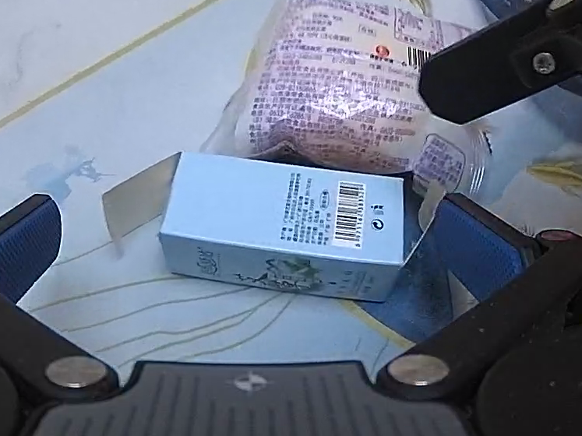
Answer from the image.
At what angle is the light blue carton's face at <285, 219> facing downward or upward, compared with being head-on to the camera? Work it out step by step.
Normal (right, down, forward): [0.07, -0.49, -0.87]
Result: Upward by 29°.
